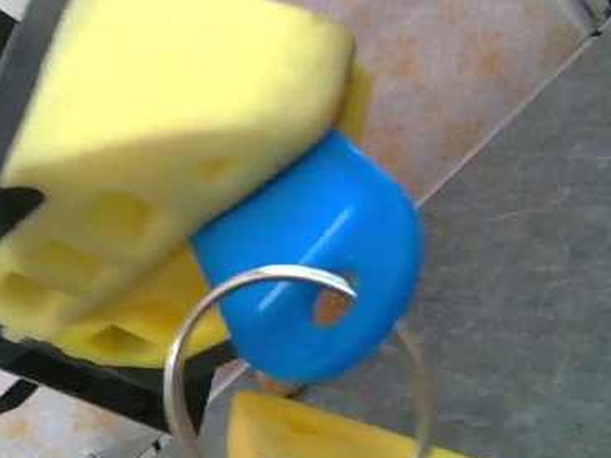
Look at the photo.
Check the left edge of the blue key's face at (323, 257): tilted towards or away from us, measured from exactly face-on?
Away.
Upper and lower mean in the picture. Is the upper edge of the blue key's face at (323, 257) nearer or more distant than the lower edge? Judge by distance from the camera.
More distant.
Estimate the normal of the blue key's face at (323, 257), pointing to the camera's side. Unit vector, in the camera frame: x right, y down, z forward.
[-0.65, -0.39, -0.66]
